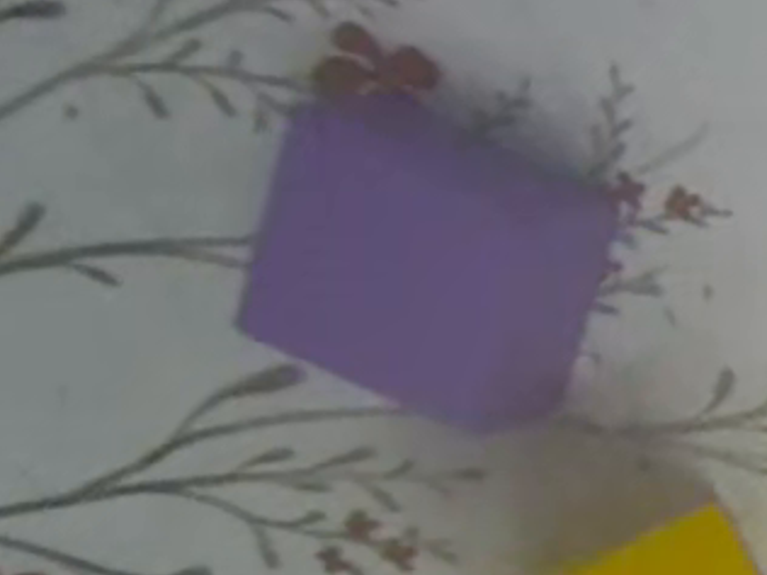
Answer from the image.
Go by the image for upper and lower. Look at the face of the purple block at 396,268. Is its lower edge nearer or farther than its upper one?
farther

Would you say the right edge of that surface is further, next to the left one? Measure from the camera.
nope

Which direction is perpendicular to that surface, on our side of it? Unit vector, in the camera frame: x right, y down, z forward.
[-0.62, 0.21, -0.75]

